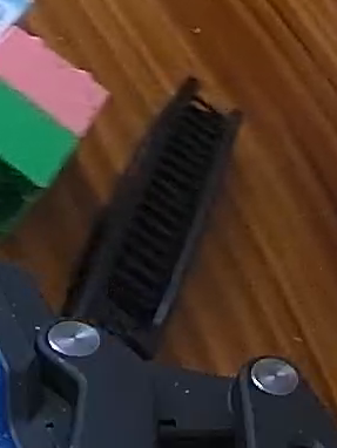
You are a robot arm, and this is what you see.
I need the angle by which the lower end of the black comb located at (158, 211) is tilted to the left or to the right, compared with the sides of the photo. 25° to the left
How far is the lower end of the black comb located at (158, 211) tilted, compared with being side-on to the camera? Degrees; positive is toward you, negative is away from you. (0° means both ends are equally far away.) 43
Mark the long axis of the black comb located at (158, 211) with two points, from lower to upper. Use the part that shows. (96, 334) and (211, 84)
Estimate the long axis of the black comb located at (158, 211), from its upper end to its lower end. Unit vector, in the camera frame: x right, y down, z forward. x=-0.31, y=0.69, z=-0.66
